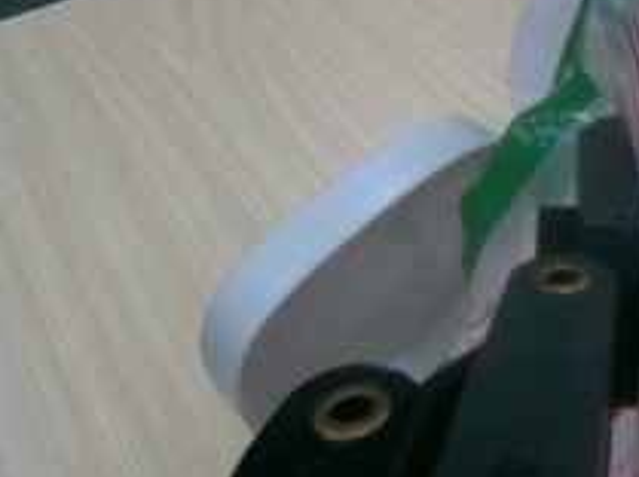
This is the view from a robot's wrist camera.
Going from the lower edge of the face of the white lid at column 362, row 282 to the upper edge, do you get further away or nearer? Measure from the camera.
Nearer
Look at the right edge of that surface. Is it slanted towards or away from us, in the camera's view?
Away
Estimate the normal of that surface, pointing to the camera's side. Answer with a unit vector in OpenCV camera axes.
(0.63, 0.62, -0.47)
